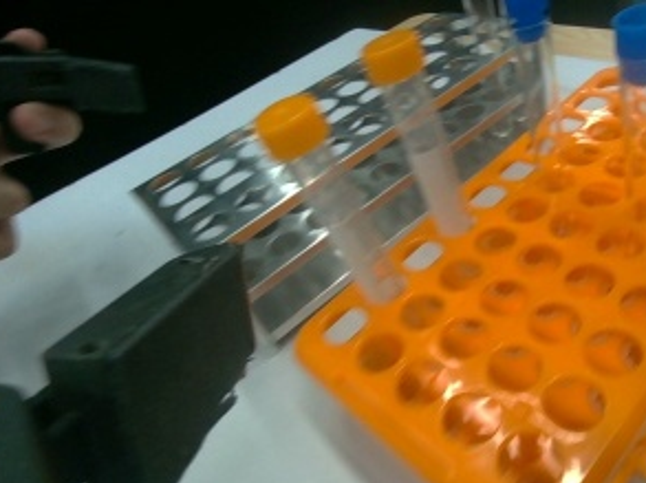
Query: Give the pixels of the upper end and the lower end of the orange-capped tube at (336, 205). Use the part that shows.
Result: (279, 101) and (388, 301)
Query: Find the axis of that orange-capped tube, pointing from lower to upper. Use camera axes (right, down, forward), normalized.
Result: x=-0.42, y=-0.70, z=-0.58
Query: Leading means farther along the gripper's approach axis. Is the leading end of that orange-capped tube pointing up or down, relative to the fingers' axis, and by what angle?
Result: 62 deg down
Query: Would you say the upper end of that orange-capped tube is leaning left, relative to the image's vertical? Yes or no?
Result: yes
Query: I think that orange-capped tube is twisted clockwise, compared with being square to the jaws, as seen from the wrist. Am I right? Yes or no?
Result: no
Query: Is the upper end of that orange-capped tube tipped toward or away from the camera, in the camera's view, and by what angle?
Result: 34 deg toward
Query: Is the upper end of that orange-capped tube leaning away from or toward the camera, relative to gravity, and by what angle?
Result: 0 deg
